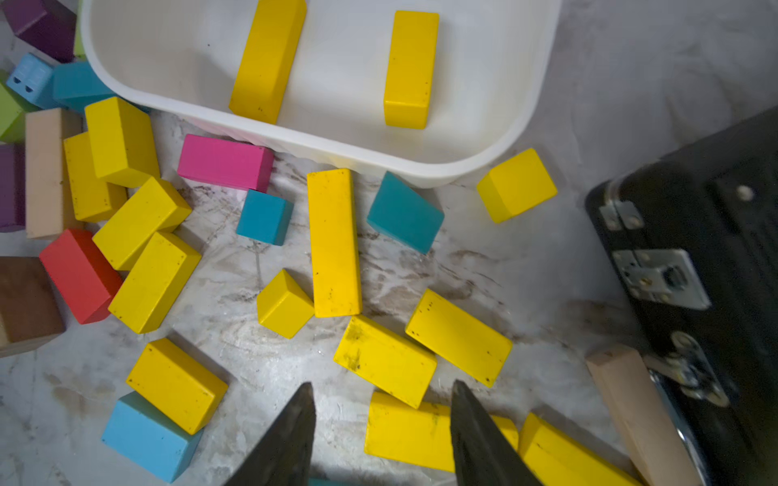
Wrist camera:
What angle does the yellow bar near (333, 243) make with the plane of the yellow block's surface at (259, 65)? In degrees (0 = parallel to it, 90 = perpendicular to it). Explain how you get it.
Ends: lower (338, 316); upper (328, 169)
Axis, upper to lower (right, down, forward): (0.09, 0.99, -0.08)
Other normal: (-0.09, -0.07, -0.99)
Result: 0 deg
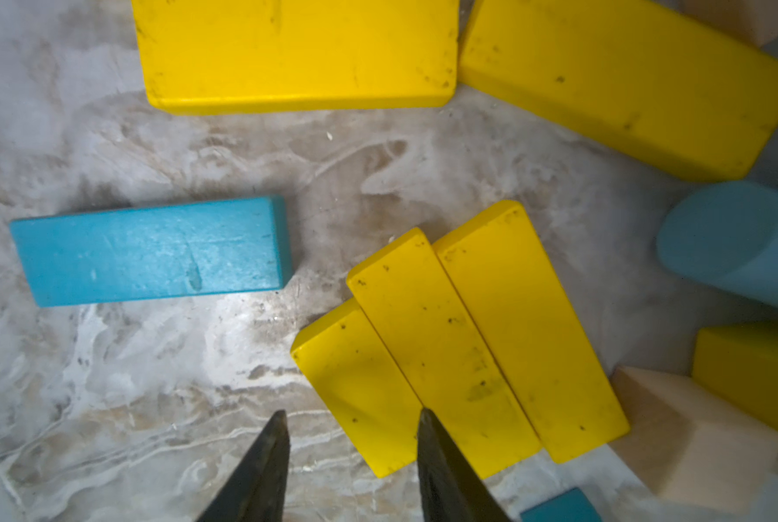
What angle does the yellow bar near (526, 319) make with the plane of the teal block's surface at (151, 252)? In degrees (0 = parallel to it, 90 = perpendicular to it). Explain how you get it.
Ends: lower (592, 457); upper (475, 215)
Axis, upper to lower (right, down, forward): (0.50, 0.83, 0.24)
Other normal: (0.08, 0.24, -0.97)
Result: 0 deg
